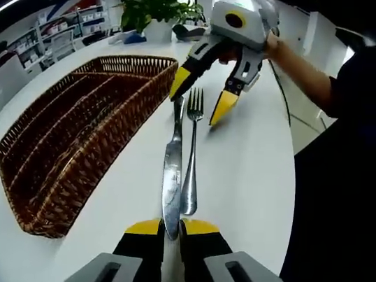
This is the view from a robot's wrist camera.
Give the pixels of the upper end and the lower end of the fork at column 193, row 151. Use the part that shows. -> column 195, row 88 and column 187, row 214
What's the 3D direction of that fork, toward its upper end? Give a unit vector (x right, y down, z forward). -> [0.07, -0.75, 0.66]
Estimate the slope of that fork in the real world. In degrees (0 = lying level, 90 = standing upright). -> 1 degree
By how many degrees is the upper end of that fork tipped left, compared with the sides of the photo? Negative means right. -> -4
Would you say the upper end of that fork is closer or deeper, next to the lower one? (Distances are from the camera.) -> Deeper
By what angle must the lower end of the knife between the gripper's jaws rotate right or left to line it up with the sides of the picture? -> Turn it right by 5 degrees
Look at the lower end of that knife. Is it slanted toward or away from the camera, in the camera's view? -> Toward
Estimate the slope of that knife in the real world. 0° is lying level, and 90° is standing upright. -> 1 degree
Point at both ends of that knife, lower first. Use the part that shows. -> column 167, row 239 and column 179, row 96
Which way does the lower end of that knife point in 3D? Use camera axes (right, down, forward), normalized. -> [-0.01, 0.76, -0.65]
